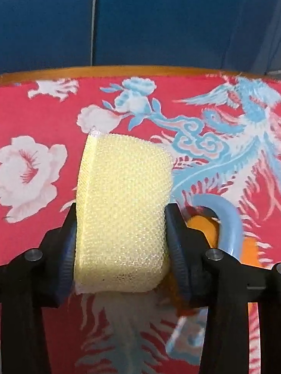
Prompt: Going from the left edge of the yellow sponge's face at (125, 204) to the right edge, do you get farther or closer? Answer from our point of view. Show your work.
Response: Normal (right, down, forward): [0.27, -0.42, -0.87]
Result: Farther.

